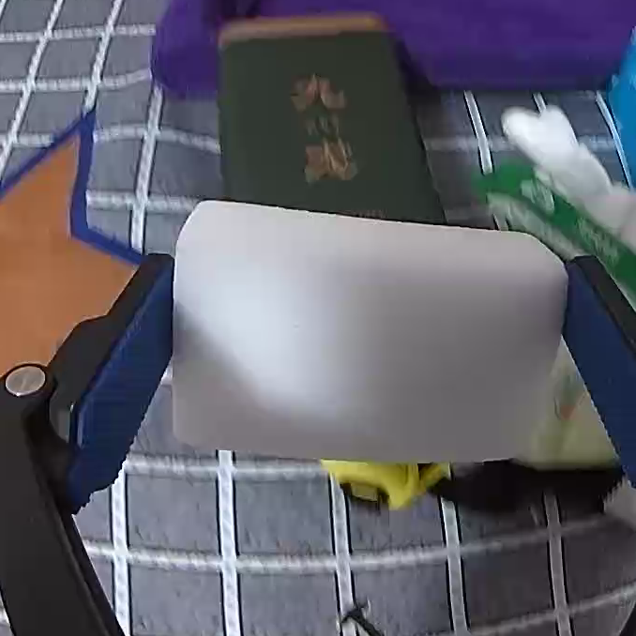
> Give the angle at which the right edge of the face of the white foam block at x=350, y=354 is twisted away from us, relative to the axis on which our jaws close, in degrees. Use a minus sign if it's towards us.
4
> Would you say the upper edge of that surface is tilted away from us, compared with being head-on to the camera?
no
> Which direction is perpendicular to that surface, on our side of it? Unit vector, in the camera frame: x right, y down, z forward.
(-0.01, 0.46, -0.89)
